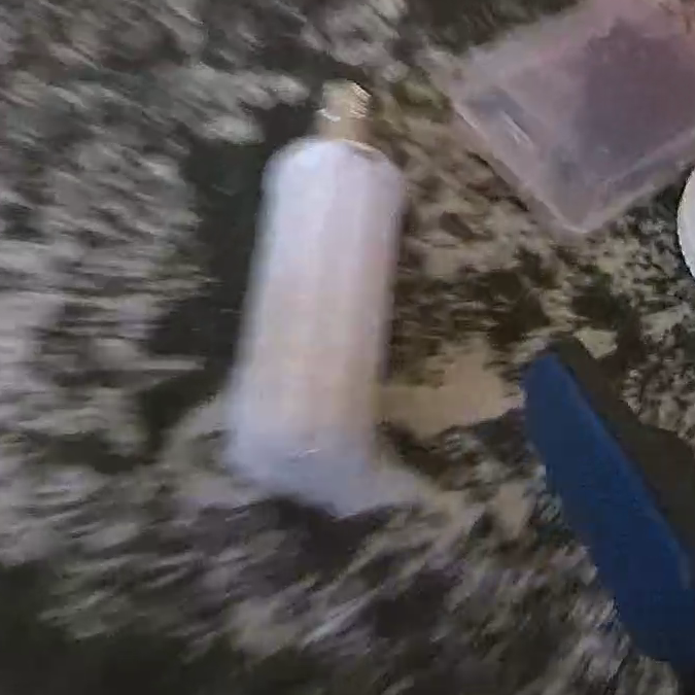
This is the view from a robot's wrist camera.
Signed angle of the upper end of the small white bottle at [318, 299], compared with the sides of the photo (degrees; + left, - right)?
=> -5
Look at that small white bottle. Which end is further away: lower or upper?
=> upper
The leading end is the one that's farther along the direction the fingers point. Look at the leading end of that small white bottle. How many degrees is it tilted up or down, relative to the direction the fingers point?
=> up by 38°
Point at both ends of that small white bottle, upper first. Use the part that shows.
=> [336, 82] and [295, 513]
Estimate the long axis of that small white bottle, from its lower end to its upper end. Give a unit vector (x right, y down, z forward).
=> (0.06, -0.94, 0.34)
